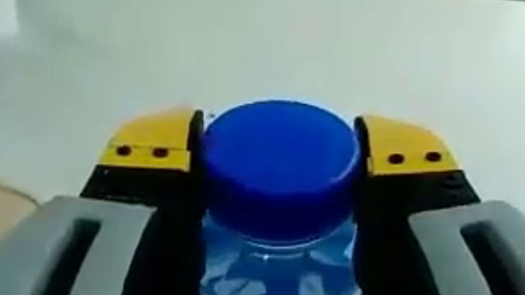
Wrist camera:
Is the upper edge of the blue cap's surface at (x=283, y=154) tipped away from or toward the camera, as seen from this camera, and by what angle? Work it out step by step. Normal (right, down, forward): x=-0.02, y=-0.61, z=-0.79
Result: 37° away
